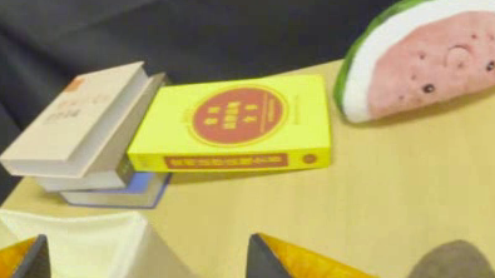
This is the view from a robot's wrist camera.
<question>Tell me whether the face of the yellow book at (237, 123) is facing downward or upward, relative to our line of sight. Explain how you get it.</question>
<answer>Normal (right, down, forward): x=-0.13, y=-0.72, z=-0.69
Result: Upward</answer>
